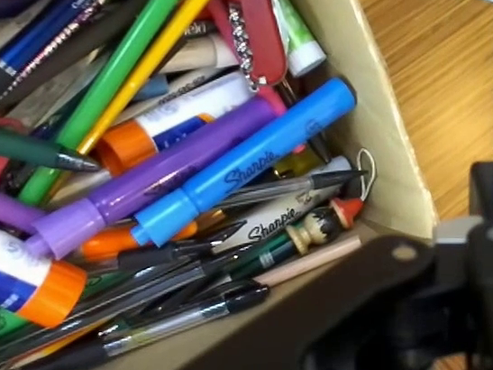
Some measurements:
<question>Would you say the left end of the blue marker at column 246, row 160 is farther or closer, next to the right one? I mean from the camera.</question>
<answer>closer</answer>
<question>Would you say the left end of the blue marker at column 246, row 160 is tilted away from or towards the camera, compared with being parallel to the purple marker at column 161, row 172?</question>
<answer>away from the camera</answer>
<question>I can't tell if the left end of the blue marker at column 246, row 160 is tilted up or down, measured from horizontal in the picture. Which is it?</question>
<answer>down</answer>
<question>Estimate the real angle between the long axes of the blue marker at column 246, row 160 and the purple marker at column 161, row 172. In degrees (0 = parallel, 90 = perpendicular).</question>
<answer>12°</answer>
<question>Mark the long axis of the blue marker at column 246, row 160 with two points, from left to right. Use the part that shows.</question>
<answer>column 134, row 239 and column 350, row 88</answer>
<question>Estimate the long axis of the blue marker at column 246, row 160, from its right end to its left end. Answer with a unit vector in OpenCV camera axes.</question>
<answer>(-0.80, 0.58, -0.15)</answer>
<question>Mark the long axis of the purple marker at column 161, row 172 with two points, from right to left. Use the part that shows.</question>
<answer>column 276, row 102 and column 30, row 252</answer>
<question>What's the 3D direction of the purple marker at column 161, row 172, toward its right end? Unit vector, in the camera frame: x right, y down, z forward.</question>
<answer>(0.77, -0.53, 0.35)</answer>
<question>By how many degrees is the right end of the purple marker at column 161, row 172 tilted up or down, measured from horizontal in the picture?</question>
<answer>31° up</answer>
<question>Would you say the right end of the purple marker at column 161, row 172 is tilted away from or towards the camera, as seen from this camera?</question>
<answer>away from the camera</answer>
